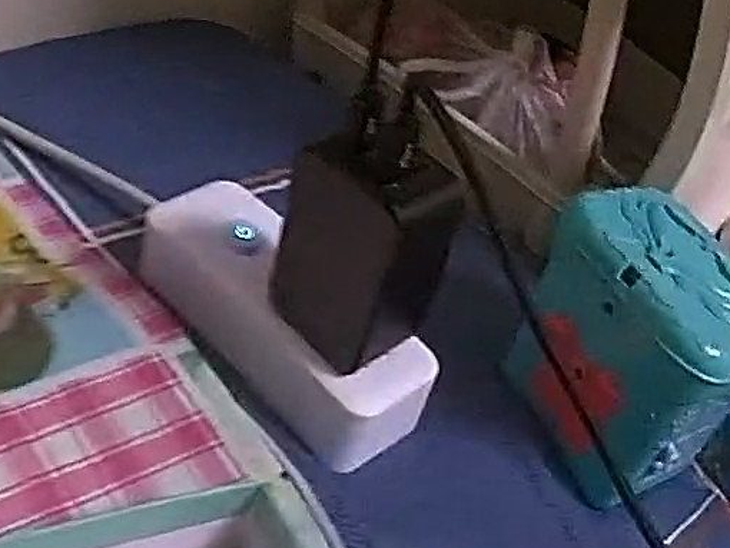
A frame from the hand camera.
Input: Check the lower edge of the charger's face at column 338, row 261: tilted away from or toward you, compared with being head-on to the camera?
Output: away from me
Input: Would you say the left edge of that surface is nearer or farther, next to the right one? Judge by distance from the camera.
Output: farther
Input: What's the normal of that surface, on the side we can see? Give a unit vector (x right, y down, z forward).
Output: (-0.61, 0.36, -0.71)
